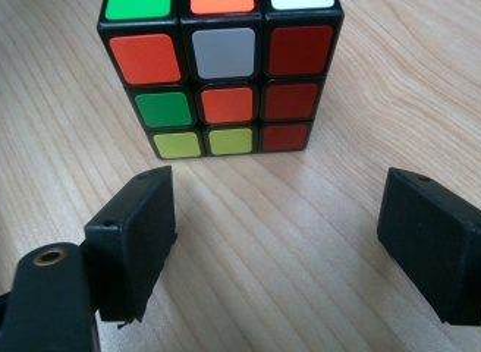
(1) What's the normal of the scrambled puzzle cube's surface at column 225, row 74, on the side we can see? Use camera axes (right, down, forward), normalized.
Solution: [0.06, 0.87, -0.49]
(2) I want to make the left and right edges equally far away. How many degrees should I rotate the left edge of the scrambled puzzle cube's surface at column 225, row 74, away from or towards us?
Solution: turn it away from us by 3°
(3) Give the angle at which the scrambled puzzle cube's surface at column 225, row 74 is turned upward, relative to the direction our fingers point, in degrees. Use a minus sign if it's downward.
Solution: -43
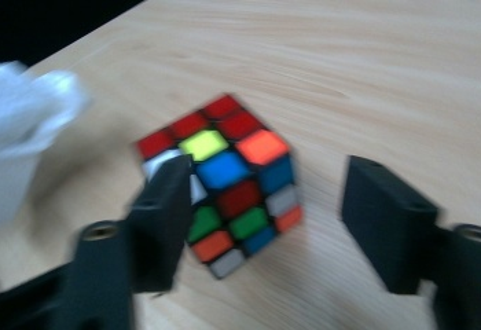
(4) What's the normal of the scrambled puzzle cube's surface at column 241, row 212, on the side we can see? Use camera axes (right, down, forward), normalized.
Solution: [0.46, 0.56, -0.69]
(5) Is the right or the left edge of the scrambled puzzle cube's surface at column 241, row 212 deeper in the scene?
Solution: right
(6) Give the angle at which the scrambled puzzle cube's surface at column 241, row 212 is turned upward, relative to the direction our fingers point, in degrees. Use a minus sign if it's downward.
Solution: -21
